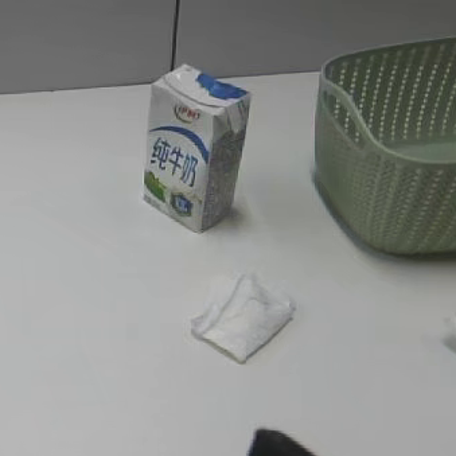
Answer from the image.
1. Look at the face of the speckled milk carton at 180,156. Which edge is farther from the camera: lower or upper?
Lower
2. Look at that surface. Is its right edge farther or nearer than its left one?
Nearer
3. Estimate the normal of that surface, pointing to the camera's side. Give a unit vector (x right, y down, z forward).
(-0.65, 0.50, -0.57)
